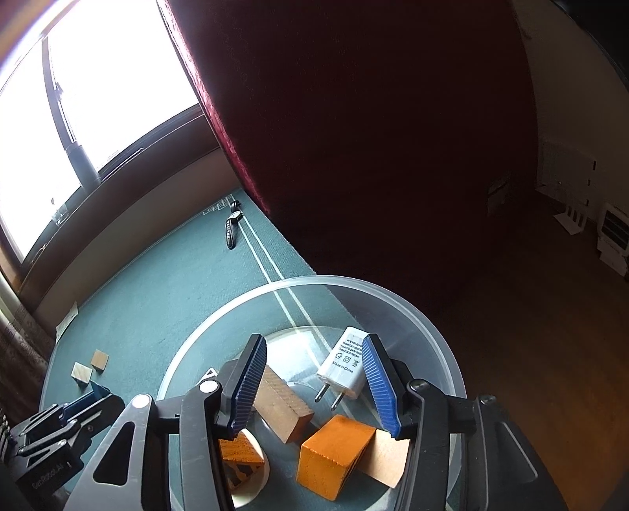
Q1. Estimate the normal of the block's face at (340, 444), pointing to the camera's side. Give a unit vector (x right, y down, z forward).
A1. x=0.08, y=-1.00, z=-0.04

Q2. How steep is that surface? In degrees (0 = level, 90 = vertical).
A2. 42°

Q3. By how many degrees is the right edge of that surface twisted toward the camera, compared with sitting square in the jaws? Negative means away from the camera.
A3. -4

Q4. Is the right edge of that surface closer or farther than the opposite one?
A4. Farther

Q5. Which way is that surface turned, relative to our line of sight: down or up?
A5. Up

